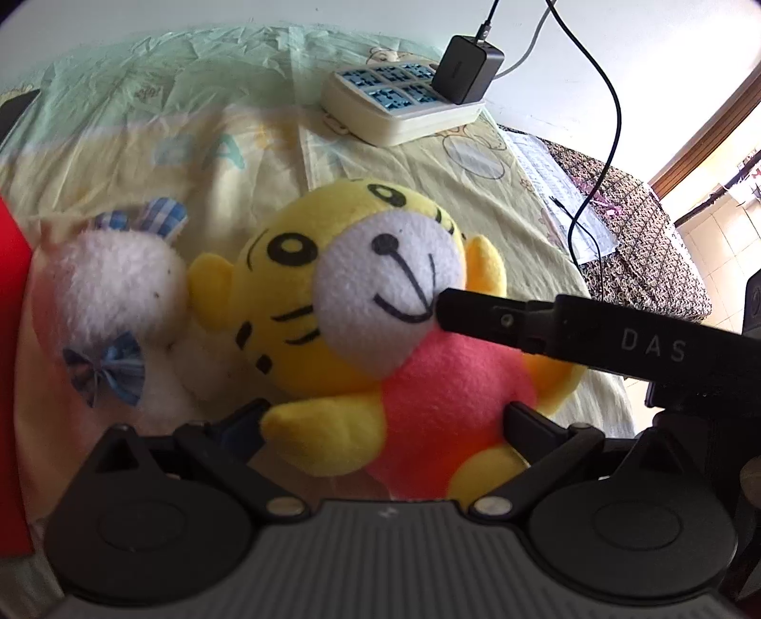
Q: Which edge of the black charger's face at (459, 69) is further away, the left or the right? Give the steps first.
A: Normal (right, down, forward): (-0.67, 0.53, -0.52)
Result: Left
